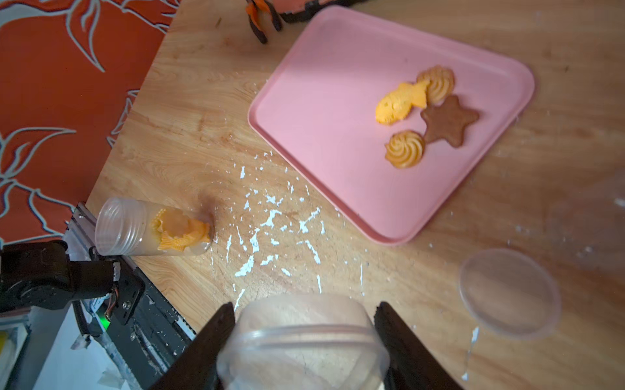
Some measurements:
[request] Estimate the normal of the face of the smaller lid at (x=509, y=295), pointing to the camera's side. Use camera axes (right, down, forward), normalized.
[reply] (-0.41, -0.24, -0.88)
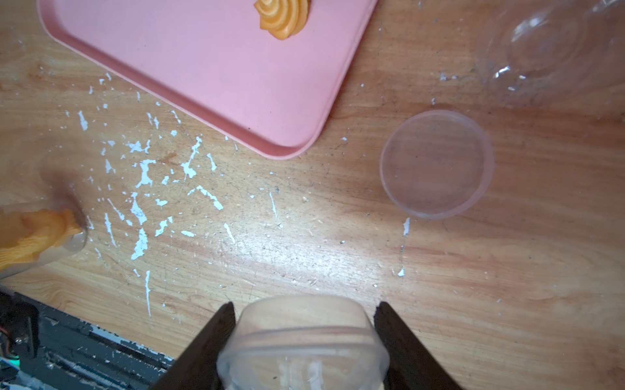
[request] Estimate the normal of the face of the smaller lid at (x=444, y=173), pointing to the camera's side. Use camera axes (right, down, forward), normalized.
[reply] (-0.17, 0.20, -0.97)
